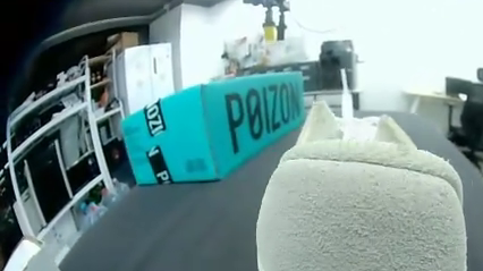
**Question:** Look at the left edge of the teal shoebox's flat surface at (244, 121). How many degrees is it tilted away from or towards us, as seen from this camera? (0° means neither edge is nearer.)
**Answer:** 54 degrees towards us

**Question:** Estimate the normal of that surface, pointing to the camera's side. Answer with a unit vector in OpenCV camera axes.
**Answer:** (0.80, -0.07, -0.60)

